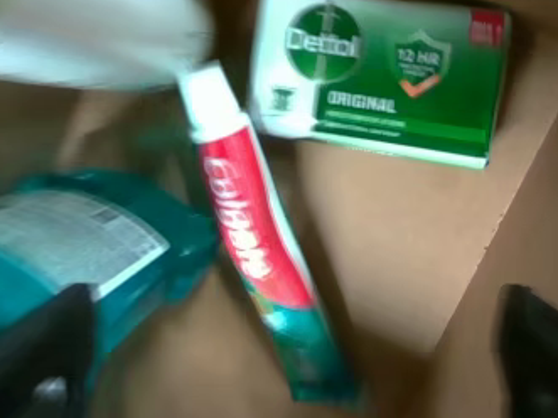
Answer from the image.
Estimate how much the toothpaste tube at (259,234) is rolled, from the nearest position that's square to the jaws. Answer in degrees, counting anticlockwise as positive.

19

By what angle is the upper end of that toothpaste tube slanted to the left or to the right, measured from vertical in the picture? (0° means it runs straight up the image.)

To the left by 21°

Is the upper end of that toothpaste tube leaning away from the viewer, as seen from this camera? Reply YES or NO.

NO

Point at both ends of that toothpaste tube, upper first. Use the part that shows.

(197,70) and (328,414)

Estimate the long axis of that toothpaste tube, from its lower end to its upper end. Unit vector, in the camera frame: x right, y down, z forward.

(-0.32, -0.87, -0.38)

